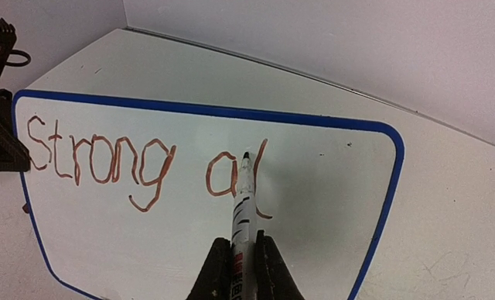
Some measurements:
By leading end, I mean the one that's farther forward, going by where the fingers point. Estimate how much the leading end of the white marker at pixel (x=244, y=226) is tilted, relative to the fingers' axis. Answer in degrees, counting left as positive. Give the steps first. Ends: upper (x=245, y=152); lower (x=241, y=299)
Axis, lower to upper (right, down, forward): (0.01, -0.50, 0.86)
Fingers: (-0.02, -0.56, 0.83)
Result: -2
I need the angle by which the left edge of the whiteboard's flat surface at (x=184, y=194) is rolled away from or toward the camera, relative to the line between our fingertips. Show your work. Normal (right, down, forward): (-0.08, 0.32, -0.94)
Line between the fingertips: (1.00, -0.01, 0.02)
Result: Away by 6 degrees.
